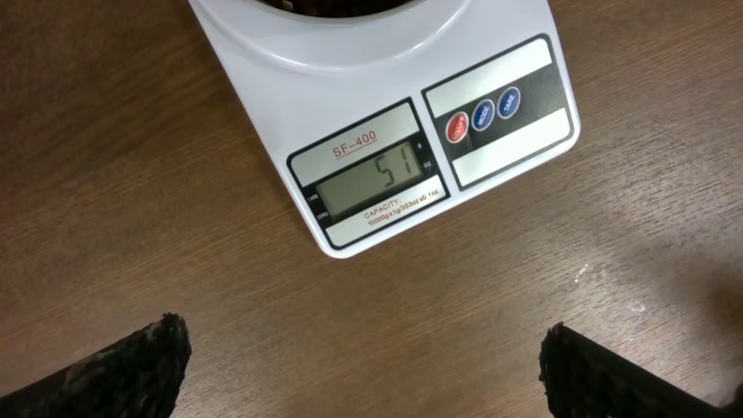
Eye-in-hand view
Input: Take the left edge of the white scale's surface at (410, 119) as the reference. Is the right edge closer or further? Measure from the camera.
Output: further
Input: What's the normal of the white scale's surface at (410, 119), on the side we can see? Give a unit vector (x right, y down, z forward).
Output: (0.13, 0.28, -0.95)
